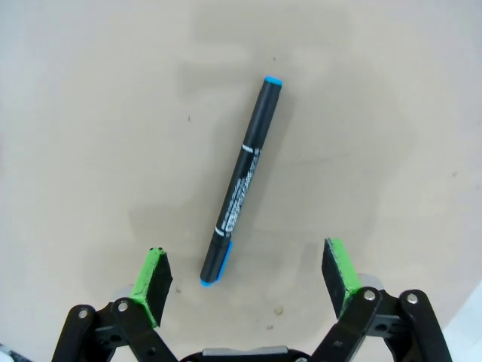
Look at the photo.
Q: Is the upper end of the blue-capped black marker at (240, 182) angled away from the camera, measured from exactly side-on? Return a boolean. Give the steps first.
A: Ends: upper (274, 77); lower (206, 286)
Axis, lower to upper (right, down, forward): [0.29, -0.88, -0.38]
Result: false
